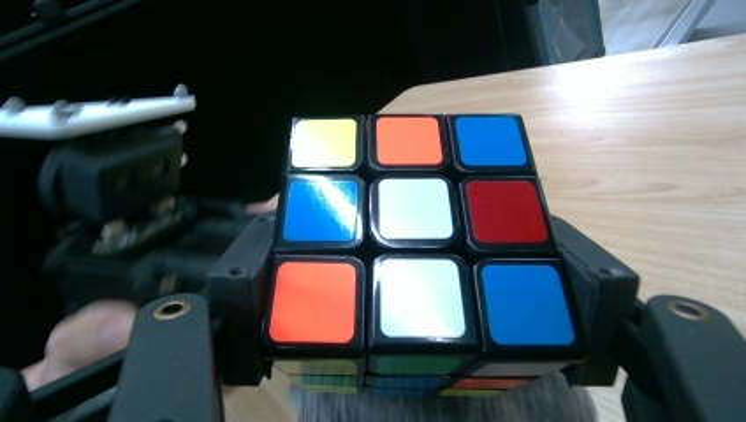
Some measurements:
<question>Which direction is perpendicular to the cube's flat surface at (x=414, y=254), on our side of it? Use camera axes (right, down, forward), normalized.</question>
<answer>(0.00, -0.53, -0.85)</answer>
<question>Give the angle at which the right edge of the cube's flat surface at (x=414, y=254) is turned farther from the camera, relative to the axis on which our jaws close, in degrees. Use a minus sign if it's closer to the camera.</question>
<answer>-1</answer>
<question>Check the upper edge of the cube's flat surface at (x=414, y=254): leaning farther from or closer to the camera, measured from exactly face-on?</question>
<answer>Farther.</answer>
